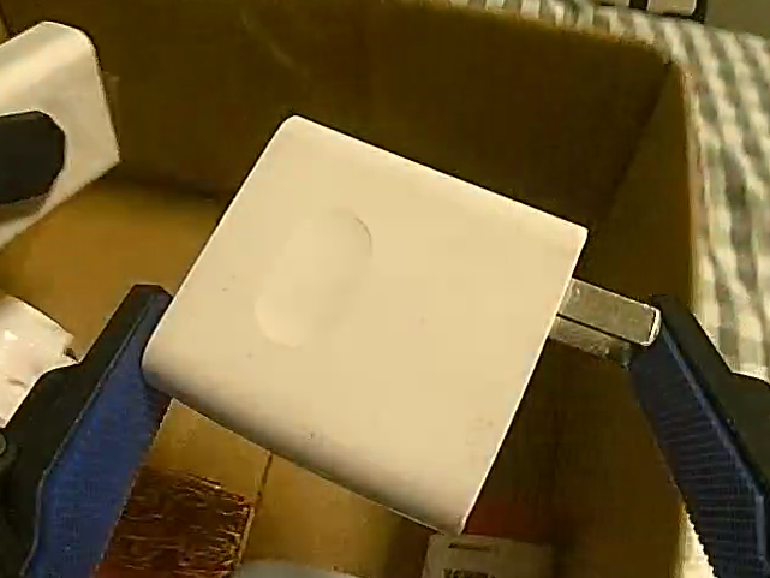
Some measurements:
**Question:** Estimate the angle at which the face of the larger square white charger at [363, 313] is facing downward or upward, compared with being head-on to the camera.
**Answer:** 16° up

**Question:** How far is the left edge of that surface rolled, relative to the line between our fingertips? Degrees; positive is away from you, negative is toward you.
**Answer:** 1

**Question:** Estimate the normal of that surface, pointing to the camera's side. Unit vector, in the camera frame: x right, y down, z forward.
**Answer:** (-0.04, -0.31, -0.95)

